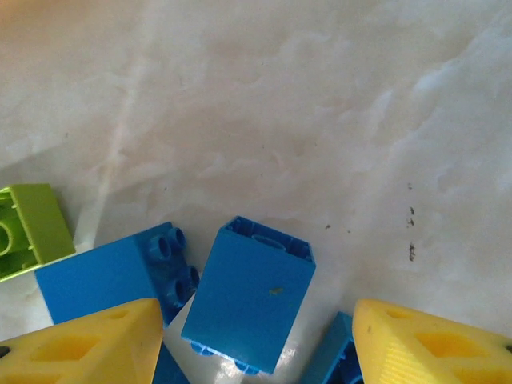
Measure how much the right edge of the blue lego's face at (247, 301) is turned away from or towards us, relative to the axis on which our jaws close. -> 5 deg towards
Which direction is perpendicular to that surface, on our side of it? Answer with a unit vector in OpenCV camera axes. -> x=-0.09, y=0.04, z=-1.00
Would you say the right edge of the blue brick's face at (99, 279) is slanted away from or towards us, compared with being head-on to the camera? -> Towards
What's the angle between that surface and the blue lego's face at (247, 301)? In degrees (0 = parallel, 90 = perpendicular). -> 1 deg
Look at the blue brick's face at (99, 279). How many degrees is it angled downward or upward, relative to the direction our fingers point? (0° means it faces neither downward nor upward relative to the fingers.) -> 22 deg up
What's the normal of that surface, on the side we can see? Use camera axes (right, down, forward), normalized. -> x=-0.10, y=0.05, z=-0.99
